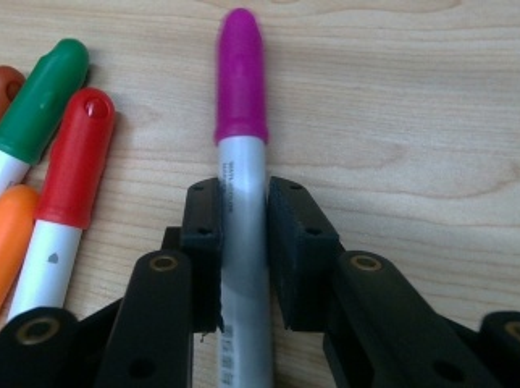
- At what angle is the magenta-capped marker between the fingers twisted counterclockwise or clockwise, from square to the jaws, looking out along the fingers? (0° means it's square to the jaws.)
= Clockwise by 3 degrees.
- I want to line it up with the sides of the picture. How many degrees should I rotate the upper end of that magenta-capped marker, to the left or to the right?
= Turn it to the left by 1 degree.
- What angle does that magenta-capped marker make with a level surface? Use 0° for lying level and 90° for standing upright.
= 1 degree.
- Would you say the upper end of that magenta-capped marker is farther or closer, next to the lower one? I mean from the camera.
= Farther.
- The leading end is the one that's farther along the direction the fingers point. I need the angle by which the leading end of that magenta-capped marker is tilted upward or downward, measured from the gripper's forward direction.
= Upward by 58 degrees.
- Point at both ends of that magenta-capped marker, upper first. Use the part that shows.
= (242,8) and (239,141)
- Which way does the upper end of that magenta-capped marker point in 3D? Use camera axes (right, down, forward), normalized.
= (0.01, -0.97, 0.24)
